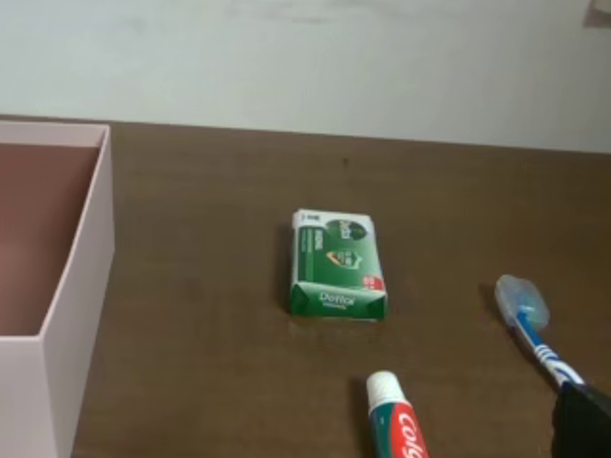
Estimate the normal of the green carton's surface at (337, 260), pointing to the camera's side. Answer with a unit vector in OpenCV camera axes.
x=0.10, y=-0.82, z=-0.56
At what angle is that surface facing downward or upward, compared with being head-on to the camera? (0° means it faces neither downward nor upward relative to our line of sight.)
Upward by 53°.
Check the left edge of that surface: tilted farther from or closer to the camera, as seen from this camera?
Closer to the camera.
